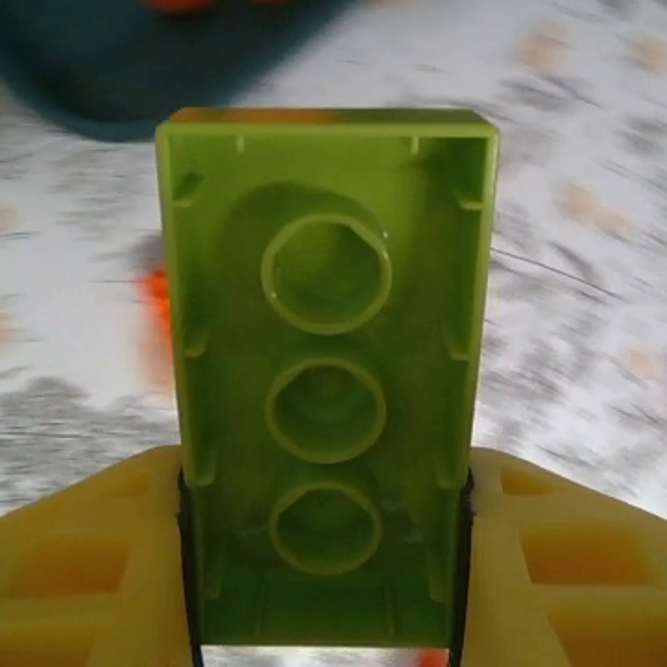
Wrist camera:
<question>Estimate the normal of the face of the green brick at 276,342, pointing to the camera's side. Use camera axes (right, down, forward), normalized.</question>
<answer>(0.03, 0.39, -0.92)</answer>
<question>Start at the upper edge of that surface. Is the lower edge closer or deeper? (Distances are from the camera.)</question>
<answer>deeper</answer>
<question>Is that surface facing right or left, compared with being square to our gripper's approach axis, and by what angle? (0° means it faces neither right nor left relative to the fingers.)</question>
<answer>0°</answer>
